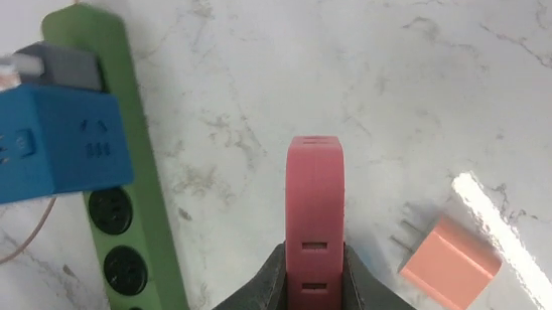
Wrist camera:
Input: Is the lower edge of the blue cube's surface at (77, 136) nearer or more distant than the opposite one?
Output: Nearer.
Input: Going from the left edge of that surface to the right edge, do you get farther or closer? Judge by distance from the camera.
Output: Farther.
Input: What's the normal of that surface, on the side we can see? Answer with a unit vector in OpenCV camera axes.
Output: x=0.92, y=-0.16, z=-0.37
